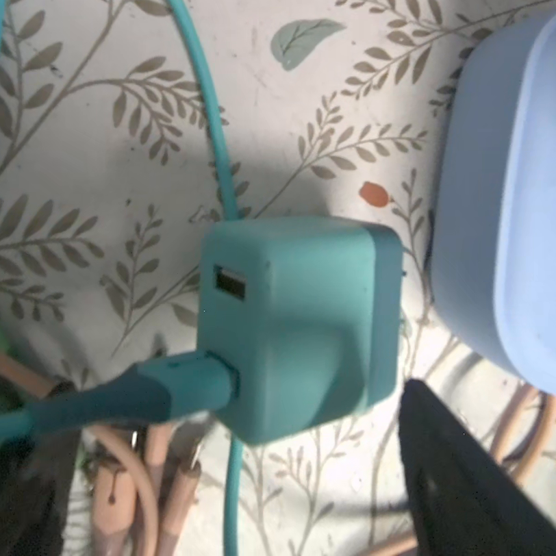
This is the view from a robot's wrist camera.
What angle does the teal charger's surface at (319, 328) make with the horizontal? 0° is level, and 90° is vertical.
13 degrees.

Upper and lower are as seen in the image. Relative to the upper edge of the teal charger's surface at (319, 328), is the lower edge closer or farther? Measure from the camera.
Farther.

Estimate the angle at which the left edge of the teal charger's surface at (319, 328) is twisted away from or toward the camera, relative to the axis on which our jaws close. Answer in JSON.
{"direction": "toward", "degrees": 23}

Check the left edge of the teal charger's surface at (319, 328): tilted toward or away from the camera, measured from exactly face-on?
Toward.

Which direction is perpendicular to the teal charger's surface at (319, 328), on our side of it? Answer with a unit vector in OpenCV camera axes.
x=0.48, y=0.24, z=-0.84

